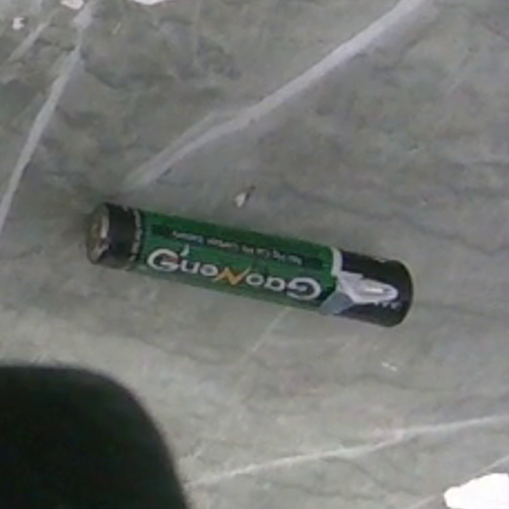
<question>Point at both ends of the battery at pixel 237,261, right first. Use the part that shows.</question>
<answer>412,301 and 88,228</answer>
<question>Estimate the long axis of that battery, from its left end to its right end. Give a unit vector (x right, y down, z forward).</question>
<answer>[0.90, 0.19, 0.40]</answer>
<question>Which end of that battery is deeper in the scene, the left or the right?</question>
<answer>right</answer>
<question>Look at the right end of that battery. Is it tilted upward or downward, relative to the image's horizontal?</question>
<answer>down</answer>
